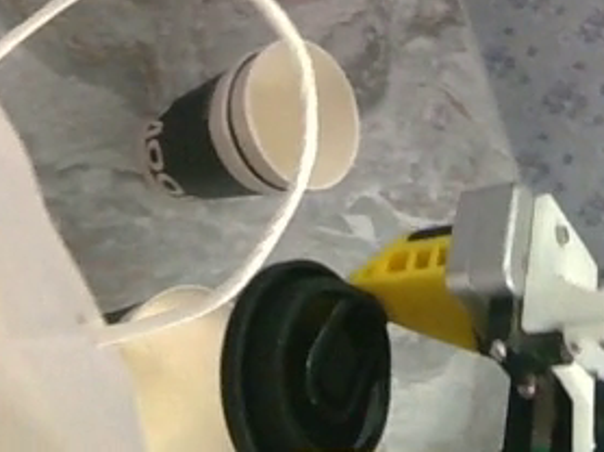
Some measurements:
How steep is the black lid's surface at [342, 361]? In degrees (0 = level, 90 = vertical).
3°
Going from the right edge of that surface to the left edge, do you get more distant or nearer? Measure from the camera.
nearer
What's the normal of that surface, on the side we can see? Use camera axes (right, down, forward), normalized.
(0.71, -0.16, -0.69)
